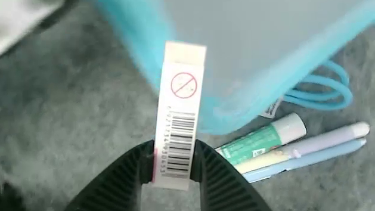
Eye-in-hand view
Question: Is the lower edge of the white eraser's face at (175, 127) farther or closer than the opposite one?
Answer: farther

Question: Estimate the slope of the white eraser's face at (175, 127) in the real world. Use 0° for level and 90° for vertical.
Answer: 3°

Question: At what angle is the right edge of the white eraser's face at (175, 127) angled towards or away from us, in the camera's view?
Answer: towards by 2°

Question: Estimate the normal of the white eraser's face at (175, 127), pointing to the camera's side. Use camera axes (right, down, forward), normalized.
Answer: (0.01, 0.23, -0.97)

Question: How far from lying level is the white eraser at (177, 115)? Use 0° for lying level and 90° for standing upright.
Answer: 3°

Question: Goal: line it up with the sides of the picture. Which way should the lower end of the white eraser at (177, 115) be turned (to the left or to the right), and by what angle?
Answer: turn it right by 8°

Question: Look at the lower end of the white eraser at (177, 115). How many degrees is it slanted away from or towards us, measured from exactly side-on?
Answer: away by 16°

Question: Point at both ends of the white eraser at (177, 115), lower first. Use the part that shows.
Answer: (166, 188) and (188, 43)

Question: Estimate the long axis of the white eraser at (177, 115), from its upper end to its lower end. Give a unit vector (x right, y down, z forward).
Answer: (-0.15, 0.96, 0.22)

